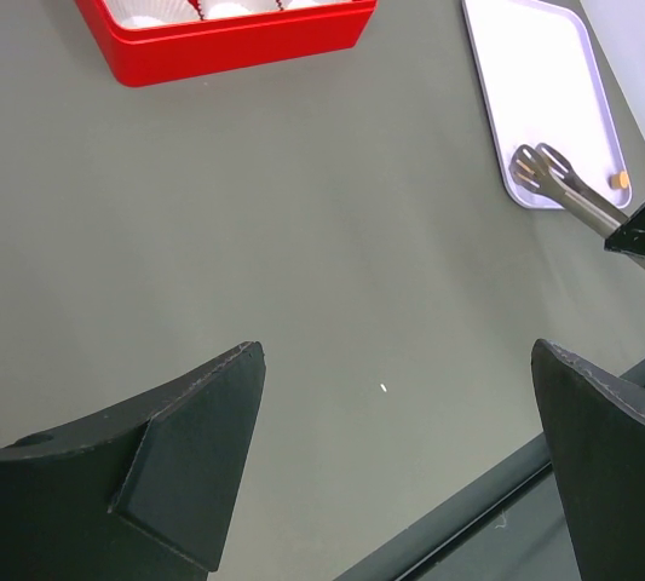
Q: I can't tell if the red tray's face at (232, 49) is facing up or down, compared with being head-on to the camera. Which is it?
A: Down
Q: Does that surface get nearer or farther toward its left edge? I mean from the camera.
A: Nearer
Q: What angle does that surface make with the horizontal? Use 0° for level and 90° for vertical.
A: 89 degrees
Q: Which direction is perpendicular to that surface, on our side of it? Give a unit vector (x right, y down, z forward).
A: [0.47, 0.88, -0.08]
